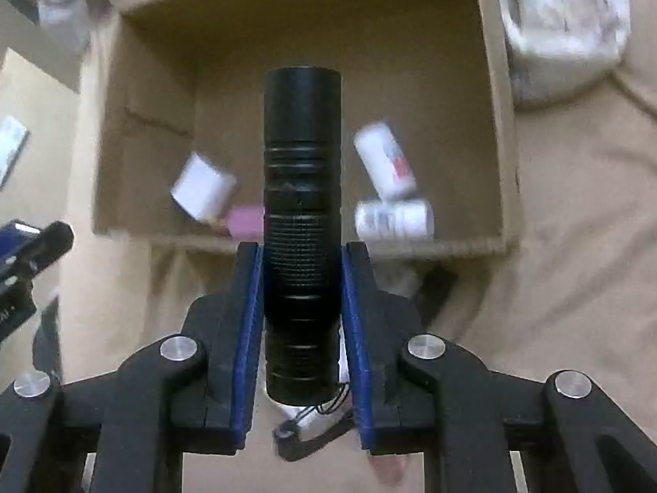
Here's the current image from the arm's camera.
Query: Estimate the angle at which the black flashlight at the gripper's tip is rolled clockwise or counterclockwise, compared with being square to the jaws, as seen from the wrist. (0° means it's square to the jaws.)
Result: 0 deg
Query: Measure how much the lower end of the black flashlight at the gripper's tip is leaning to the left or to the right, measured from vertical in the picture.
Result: to the left by 1 deg
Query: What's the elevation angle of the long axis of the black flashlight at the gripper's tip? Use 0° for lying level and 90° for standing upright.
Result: 20 deg
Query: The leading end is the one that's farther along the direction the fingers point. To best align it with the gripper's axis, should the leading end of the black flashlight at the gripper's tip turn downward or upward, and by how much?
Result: turn it downward by 68 deg
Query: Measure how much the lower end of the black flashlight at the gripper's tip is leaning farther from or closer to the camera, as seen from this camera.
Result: farther from the camera by 6 deg
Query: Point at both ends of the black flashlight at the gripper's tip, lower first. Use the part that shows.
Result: 302,407 and 305,65
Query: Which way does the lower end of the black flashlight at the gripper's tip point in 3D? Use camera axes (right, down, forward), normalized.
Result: (-0.01, 0.99, 0.10)
